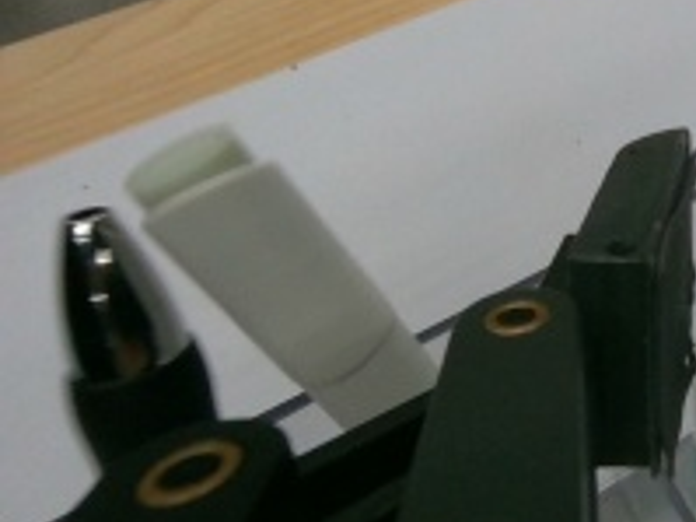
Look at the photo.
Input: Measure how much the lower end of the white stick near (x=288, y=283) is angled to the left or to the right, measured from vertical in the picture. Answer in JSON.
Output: {"direction": "right", "degrees": 39}
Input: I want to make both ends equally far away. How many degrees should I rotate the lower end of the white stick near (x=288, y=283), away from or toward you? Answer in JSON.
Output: {"turn": "toward", "degrees": 29}
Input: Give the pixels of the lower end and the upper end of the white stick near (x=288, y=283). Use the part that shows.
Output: (x=394, y=413) and (x=173, y=143)
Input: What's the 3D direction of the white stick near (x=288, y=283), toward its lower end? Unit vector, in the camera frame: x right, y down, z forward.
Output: x=0.49, y=0.72, z=0.49
